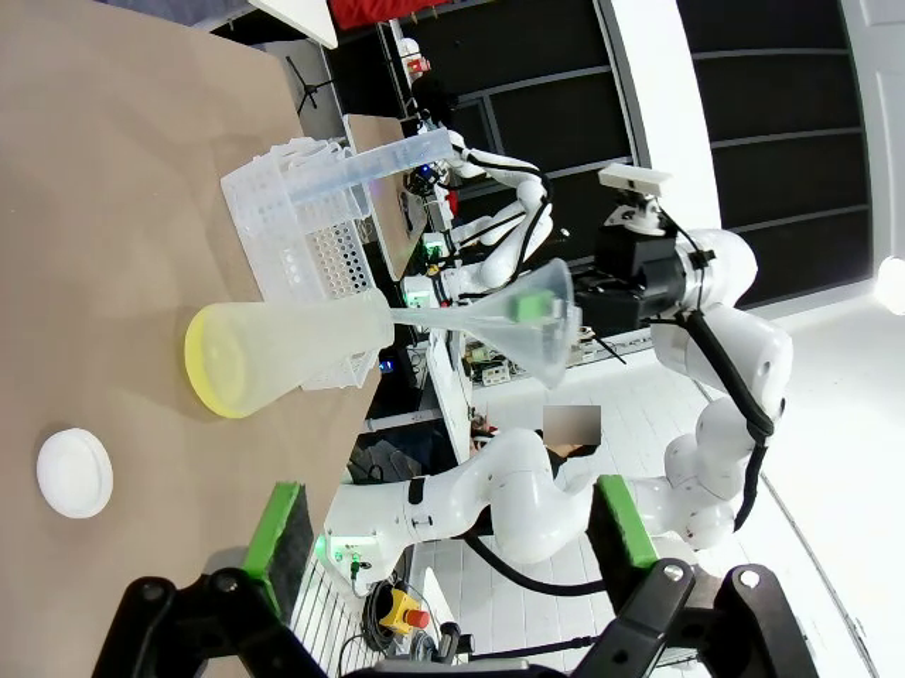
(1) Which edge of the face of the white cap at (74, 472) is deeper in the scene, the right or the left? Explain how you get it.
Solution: Normal (right, down, forward): (0.96, -0.25, -0.11)
Result: right
